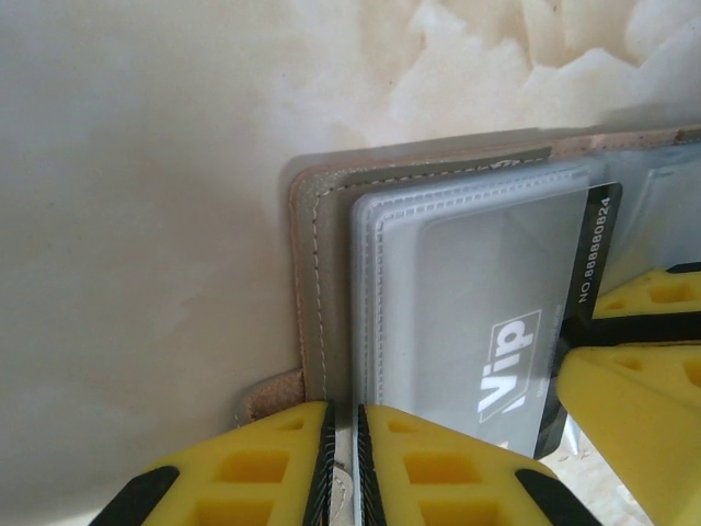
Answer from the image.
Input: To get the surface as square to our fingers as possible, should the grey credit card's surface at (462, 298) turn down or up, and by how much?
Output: Turn it 3° down.
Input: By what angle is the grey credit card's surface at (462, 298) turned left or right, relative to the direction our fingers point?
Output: 26° right.
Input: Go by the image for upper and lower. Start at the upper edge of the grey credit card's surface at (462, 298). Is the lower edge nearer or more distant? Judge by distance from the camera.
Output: More distant.
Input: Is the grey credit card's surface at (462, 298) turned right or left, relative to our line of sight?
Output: Right.
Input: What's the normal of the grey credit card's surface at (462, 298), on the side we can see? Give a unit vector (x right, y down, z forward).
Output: x=0.44, y=0.35, z=-0.83
